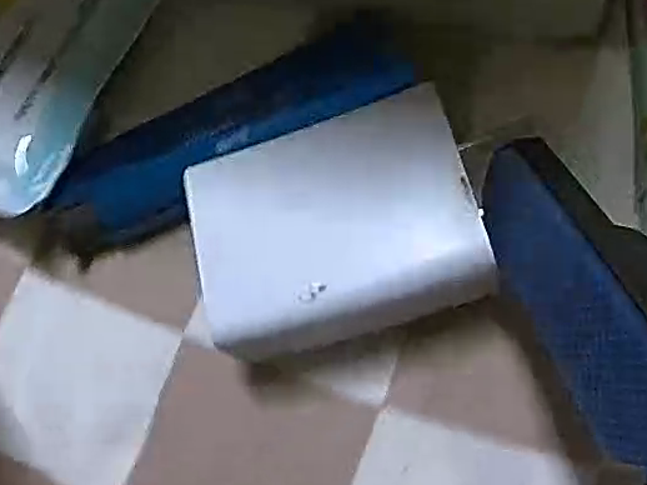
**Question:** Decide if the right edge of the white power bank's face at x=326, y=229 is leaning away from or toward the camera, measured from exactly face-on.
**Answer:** toward the camera

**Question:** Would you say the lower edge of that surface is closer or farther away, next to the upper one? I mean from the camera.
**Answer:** closer

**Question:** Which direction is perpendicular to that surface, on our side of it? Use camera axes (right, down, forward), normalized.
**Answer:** x=-0.26, y=-0.30, z=-0.92

